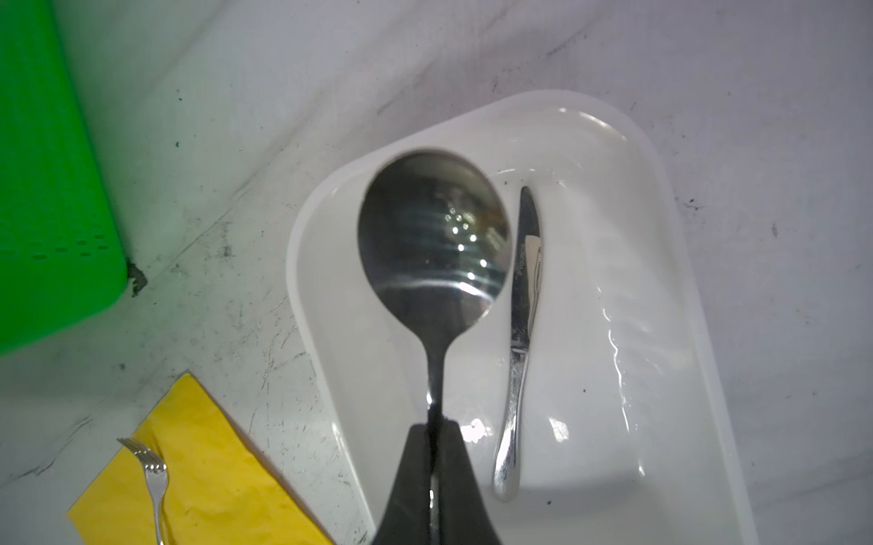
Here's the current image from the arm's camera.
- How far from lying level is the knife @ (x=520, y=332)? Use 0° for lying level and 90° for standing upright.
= 1 degree.
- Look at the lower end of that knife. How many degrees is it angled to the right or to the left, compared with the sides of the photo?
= 5 degrees to the left.
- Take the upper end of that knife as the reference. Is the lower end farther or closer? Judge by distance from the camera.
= Farther.
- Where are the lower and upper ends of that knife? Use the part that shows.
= (x=505, y=502) and (x=534, y=186)
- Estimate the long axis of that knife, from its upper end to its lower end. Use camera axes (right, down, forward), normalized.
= (-0.05, 0.98, 0.17)
